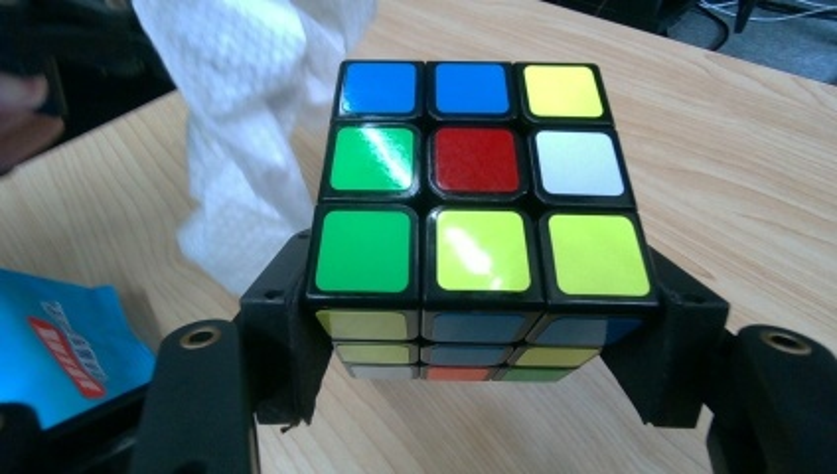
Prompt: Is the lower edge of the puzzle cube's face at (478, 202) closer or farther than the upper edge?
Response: Closer.

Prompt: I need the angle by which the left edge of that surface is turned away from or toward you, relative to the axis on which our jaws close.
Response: 0°.

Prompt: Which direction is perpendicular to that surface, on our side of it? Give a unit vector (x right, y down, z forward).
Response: x=0.00, y=-0.35, z=-0.94

